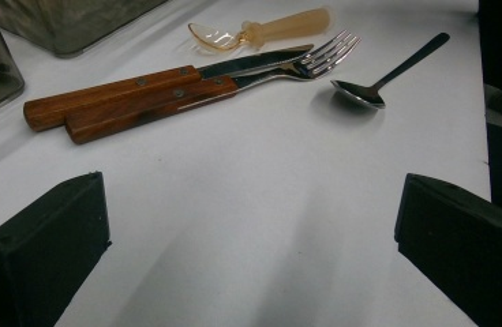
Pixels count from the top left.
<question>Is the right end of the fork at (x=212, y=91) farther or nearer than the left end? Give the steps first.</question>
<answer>Ends: right (x=361, y=51); left (x=67, y=130)
Axis, left to right (right, down, forward): (0.80, -0.33, 0.50)
Result: farther</answer>
